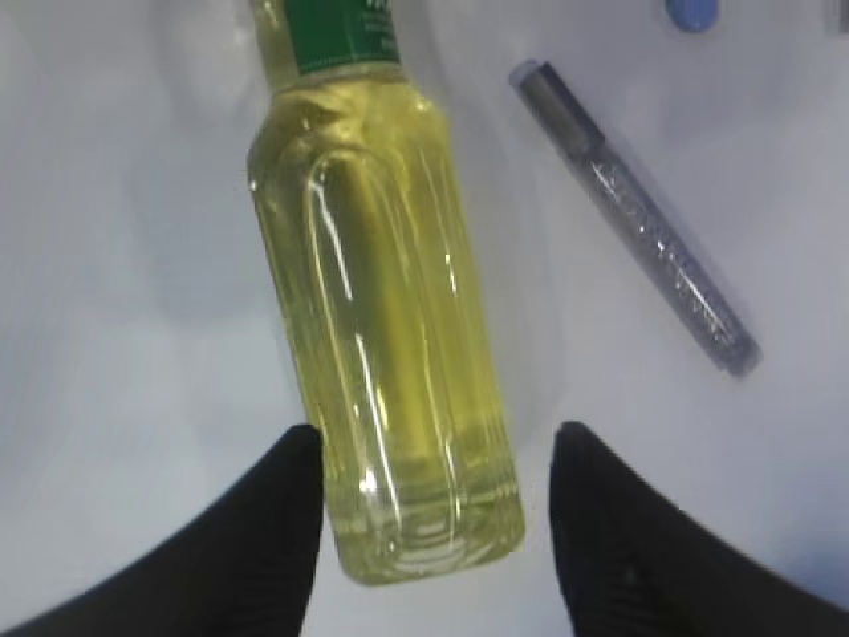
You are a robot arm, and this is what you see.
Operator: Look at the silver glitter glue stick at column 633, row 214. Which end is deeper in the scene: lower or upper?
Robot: lower
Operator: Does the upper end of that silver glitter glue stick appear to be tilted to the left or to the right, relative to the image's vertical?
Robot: left
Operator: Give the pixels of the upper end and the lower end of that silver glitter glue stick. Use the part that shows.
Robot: column 524, row 62 and column 749, row 372
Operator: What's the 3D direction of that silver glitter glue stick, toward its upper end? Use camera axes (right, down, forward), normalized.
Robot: (-0.61, -0.78, -0.14)
